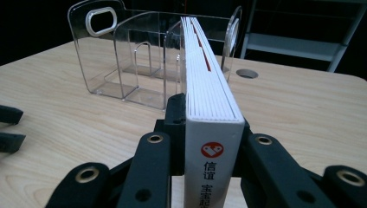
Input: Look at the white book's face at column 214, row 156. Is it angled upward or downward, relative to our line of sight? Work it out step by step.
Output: Normal (right, down, forward): x=0.00, y=0.48, z=-0.88
Result: Down
